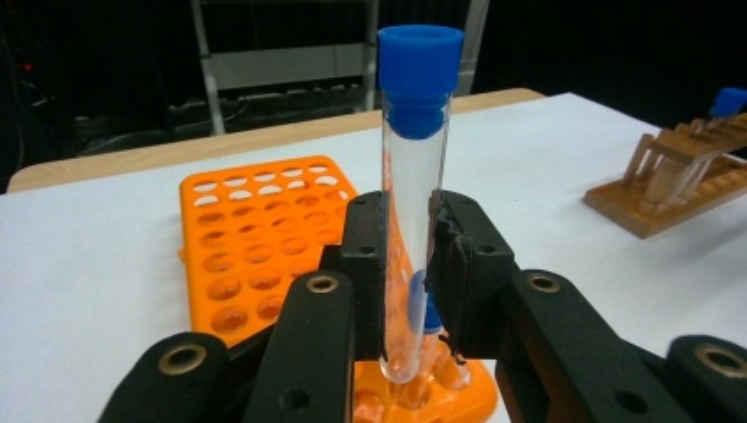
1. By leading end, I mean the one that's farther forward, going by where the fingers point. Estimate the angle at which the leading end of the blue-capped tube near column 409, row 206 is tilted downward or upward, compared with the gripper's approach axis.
Down by 75°
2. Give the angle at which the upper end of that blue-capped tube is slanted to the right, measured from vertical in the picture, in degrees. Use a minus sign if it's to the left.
3
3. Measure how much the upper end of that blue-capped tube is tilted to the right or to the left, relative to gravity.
Left by 4°
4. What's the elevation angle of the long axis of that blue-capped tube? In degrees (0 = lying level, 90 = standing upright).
85°
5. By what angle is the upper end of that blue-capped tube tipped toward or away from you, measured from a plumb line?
Away by 3°
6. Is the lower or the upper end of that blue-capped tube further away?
Lower
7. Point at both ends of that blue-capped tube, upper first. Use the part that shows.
column 418, row 25 and column 400, row 383
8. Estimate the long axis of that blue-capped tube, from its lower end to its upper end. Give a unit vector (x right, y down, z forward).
(-0.01, -0.84, -0.54)
